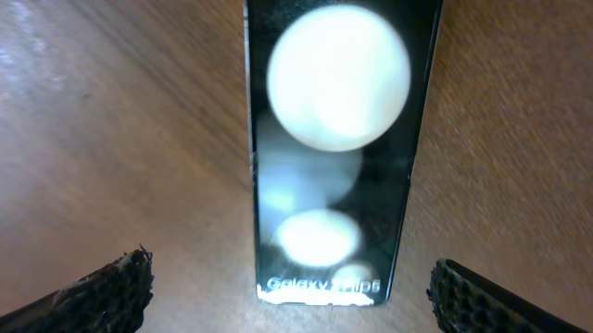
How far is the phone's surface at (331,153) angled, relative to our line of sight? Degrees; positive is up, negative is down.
-18
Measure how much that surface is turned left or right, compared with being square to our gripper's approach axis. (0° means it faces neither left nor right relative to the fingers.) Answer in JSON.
{"direction": "left", "degrees": 1}
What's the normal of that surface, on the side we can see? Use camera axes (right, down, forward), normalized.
[-0.03, 0.36, -0.93]
